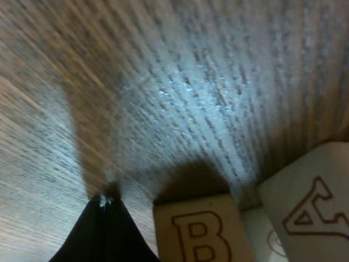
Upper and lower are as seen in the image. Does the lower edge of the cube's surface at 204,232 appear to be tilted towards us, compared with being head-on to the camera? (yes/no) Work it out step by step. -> Normal (right, down, forward): x=-0.15, y=-0.53, z=-0.84
Result: yes
